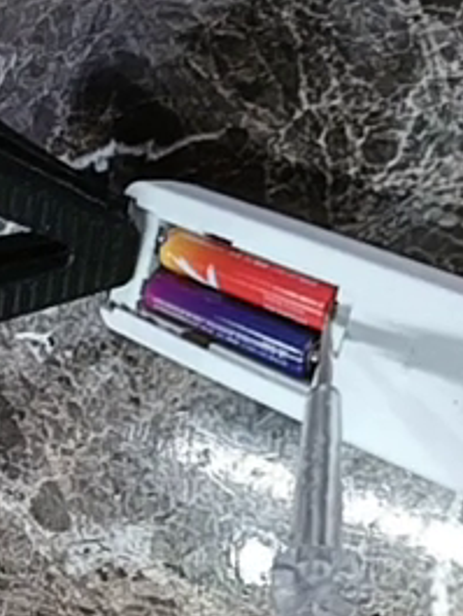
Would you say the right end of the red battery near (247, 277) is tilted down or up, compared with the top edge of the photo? Down
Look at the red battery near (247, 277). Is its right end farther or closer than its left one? Closer
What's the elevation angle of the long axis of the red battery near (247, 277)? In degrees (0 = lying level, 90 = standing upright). 2°
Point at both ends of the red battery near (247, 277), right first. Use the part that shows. (332, 311) and (163, 244)
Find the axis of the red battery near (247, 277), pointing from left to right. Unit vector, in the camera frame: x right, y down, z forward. [0.79, 0.33, -0.51]
